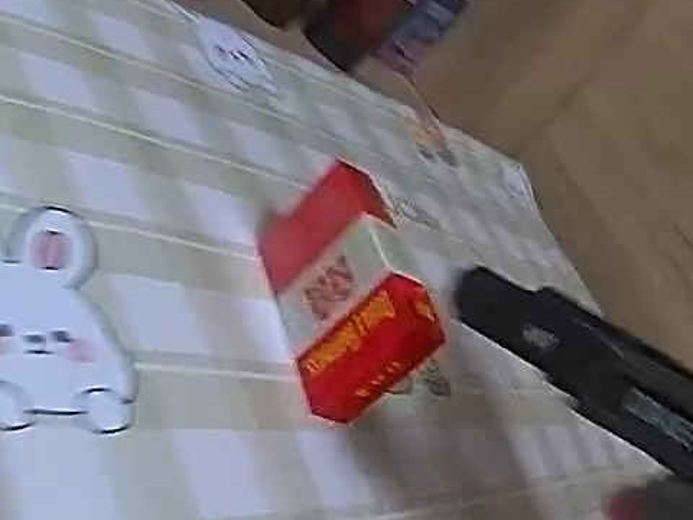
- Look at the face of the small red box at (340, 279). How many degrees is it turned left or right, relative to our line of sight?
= 43 degrees left
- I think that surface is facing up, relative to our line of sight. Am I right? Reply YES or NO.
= YES
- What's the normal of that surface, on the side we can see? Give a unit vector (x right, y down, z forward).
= x=-0.65, y=-0.28, z=-0.70
